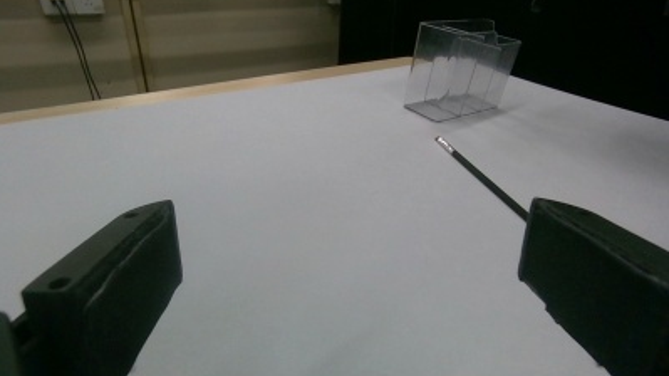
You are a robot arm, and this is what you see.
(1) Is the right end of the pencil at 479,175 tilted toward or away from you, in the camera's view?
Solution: toward
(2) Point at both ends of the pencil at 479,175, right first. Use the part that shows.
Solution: 527,217 and 436,137
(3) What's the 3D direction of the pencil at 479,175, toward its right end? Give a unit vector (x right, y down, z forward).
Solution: (0.30, 0.56, -0.77)
